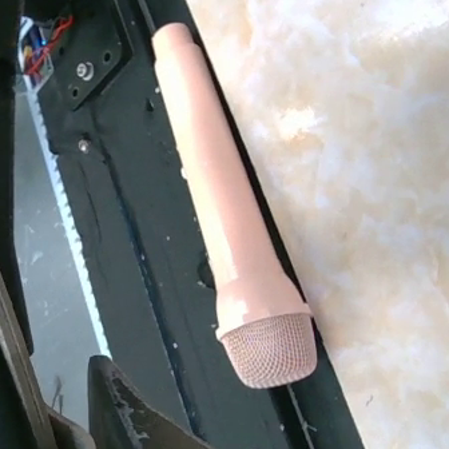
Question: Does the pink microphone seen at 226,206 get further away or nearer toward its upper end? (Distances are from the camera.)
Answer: further away

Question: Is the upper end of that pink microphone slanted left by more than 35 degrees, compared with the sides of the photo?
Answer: no

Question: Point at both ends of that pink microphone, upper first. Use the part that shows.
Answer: 164,26 and 285,383

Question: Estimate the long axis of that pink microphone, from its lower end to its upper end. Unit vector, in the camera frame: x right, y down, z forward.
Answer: (-0.29, -0.86, 0.42)

